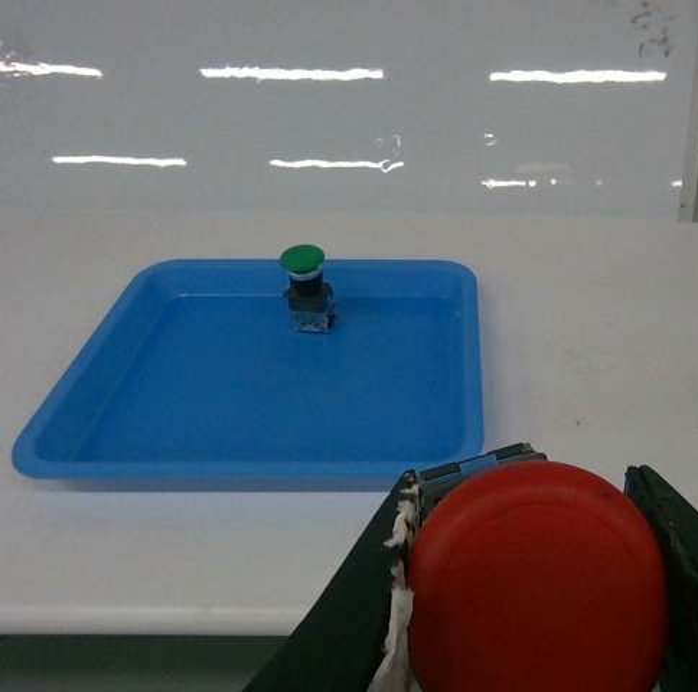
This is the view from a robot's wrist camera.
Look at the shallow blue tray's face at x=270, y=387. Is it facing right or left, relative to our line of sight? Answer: left
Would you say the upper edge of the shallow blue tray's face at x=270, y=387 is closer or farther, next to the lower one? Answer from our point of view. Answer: farther
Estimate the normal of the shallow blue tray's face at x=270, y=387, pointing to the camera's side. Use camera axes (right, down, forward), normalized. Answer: x=-0.12, y=-0.76, z=-0.64
